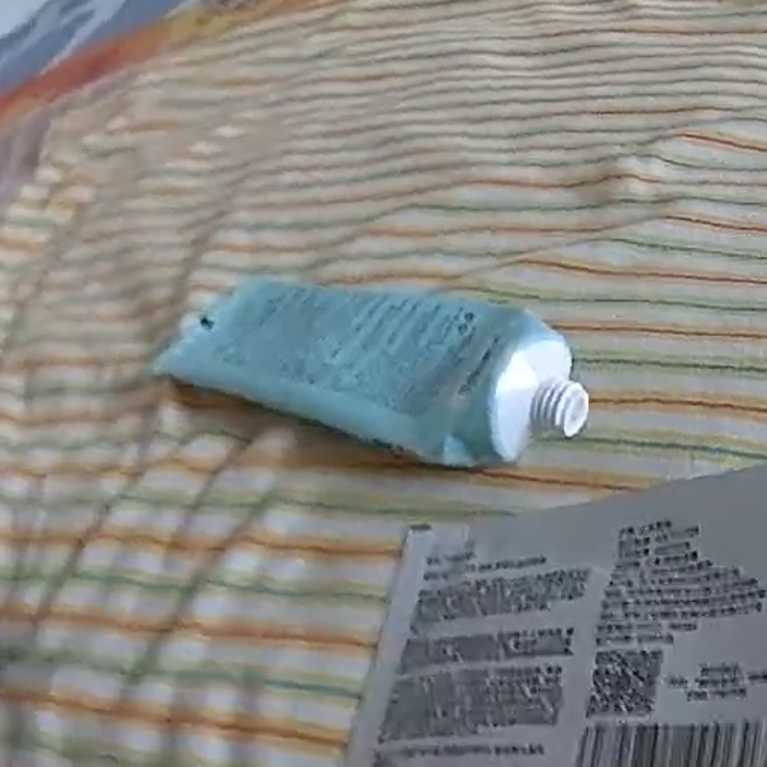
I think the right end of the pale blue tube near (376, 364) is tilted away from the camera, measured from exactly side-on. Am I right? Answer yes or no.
No

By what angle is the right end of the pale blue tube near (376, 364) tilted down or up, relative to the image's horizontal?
11 deg down

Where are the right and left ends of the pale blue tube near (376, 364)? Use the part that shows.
(588, 412) and (164, 327)

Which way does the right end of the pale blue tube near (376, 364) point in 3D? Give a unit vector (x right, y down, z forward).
x=0.70, y=0.17, z=-0.69

